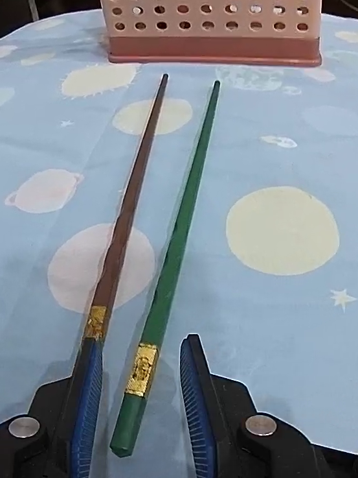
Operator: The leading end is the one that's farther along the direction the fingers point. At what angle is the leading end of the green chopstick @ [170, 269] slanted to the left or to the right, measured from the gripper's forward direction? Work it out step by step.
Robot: Ends: upper [218, 81]; lower [117, 456]
Axis, lower to upper (right, down, forward): (0.19, -0.72, 0.66)
Fingers: (-0.09, -0.23, 0.97)
Result: Right by 18°.
